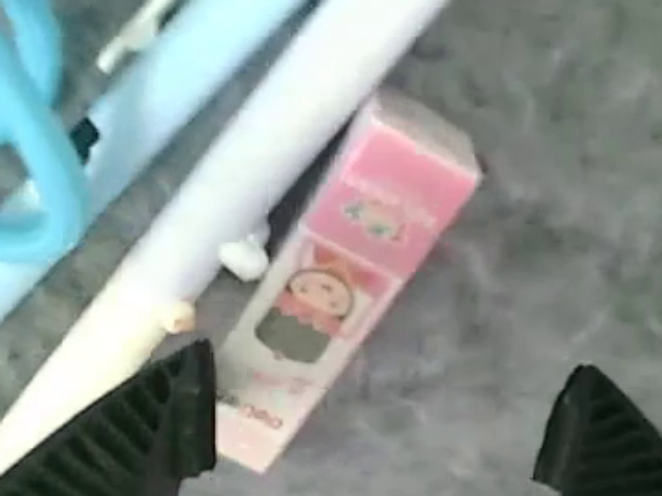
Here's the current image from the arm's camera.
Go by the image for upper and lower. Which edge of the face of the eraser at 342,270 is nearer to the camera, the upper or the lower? upper
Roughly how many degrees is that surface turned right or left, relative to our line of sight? left by 2 deg
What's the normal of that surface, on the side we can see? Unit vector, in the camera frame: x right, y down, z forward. (-0.04, 0.51, -0.86)
